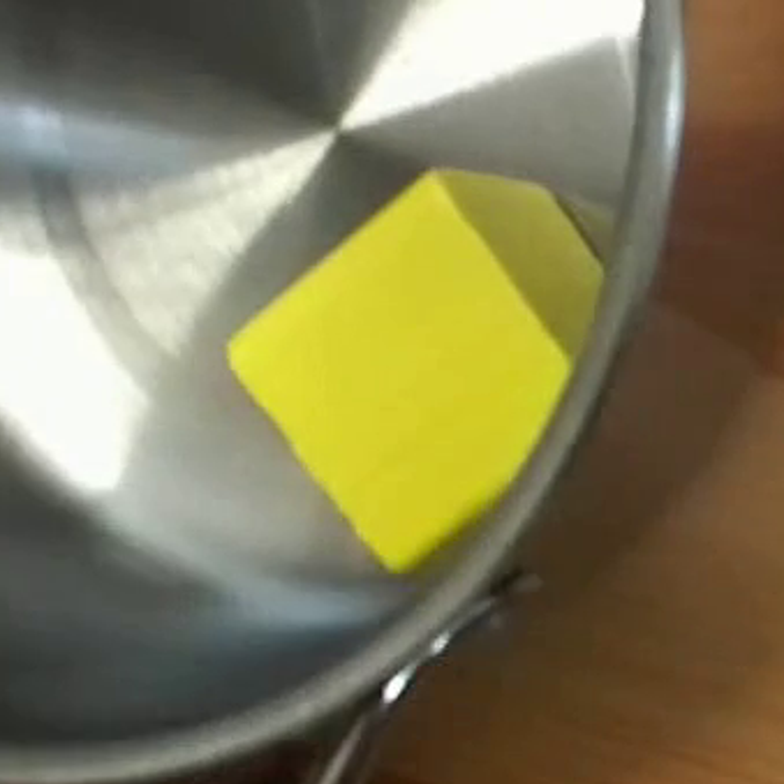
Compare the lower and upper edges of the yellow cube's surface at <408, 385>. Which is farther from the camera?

Upper.

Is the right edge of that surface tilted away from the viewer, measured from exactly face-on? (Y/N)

N

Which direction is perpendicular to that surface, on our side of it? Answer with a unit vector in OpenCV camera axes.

x=-0.50, y=-0.16, z=-0.85

